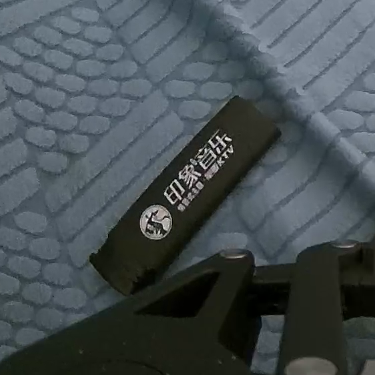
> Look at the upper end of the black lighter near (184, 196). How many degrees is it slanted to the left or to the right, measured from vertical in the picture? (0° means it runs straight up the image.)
40 degrees right
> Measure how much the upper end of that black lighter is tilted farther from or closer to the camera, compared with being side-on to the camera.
7 degrees farther
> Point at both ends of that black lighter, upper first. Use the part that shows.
(262, 107) and (112, 288)
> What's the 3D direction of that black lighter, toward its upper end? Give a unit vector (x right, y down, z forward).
[0.66, -0.74, 0.13]
